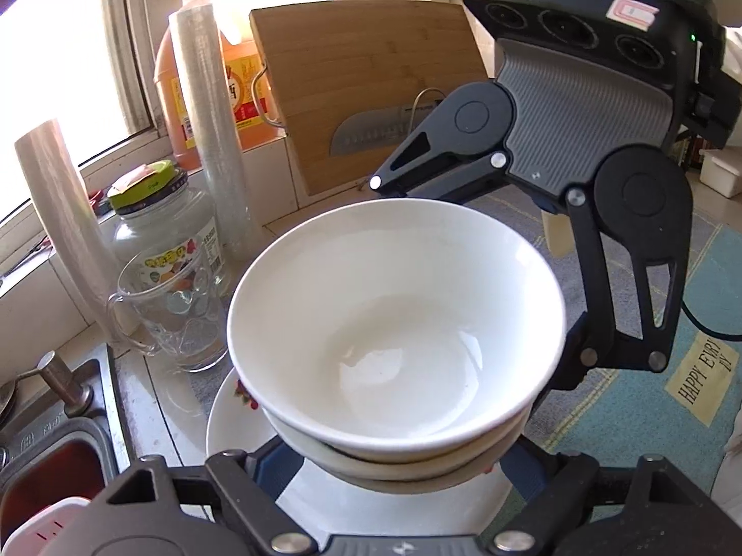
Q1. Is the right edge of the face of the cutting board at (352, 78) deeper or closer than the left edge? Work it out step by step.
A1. Normal (right, down, forward): x=0.51, y=0.07, z=-0.86
Result: deeper

